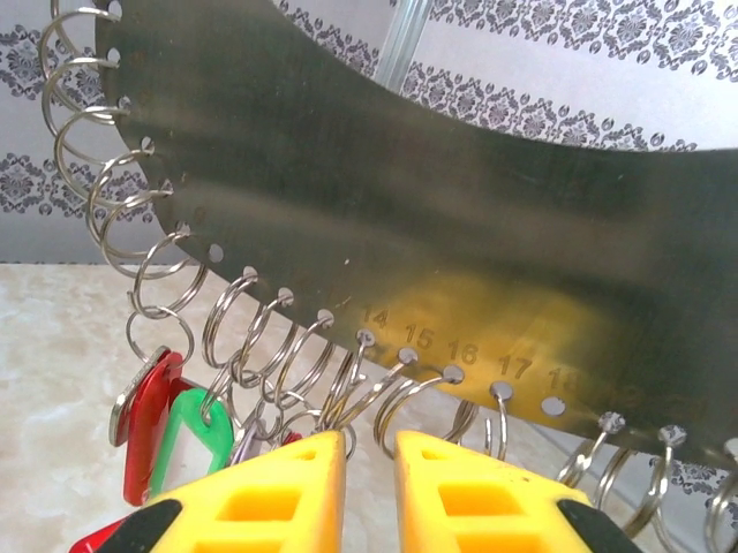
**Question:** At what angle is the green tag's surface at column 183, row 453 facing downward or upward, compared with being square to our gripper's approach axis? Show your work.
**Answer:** Normal (right, down, forward): [-0.43, 0.14, -0.89]
Fingers: [0.00, -0.43, 0.91]
Result: 16° up

